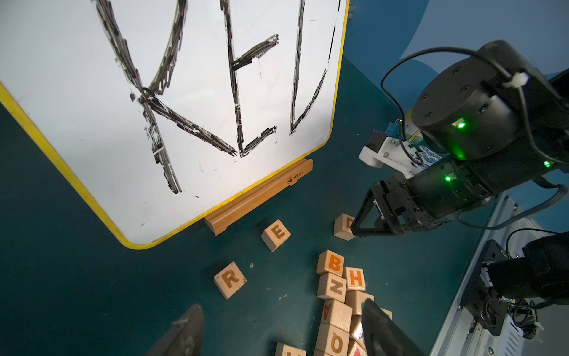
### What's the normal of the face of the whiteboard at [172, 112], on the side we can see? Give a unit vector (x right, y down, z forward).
(0.67, 0.43, -0.61)

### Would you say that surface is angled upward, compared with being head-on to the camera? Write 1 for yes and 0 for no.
0

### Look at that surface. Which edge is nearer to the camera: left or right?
the left edge

